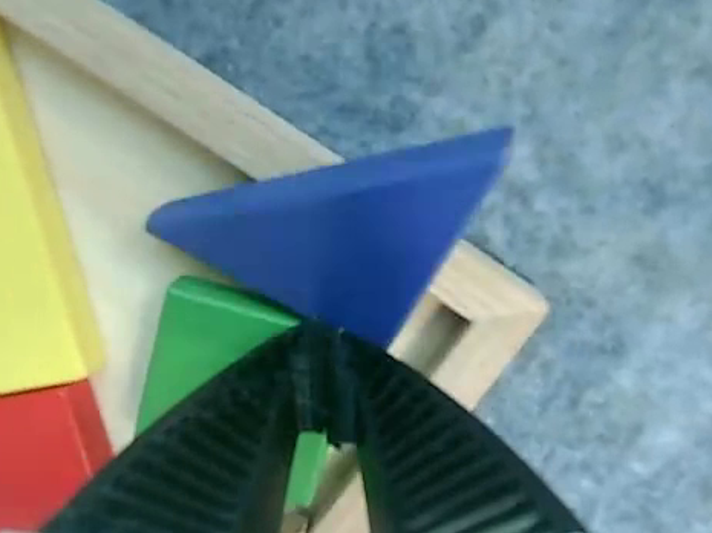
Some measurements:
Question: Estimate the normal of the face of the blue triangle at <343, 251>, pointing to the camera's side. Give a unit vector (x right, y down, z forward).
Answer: x=-0.20, y=0.62, z=-0.76

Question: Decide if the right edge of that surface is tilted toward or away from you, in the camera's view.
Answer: Toward.

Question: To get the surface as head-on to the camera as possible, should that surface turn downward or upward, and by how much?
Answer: Turn it 38° up.

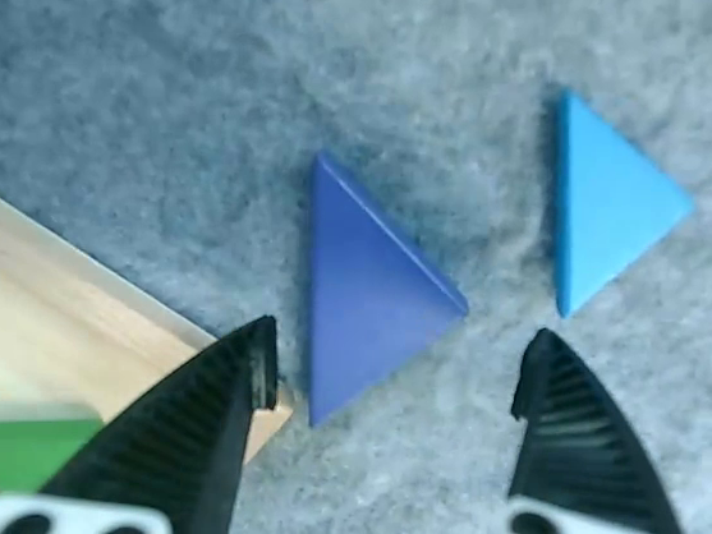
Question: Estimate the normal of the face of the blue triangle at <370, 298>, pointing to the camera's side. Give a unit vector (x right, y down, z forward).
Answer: x=0.01, y=0.37, z=-0.93

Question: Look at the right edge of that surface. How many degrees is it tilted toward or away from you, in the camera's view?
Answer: 2° away.

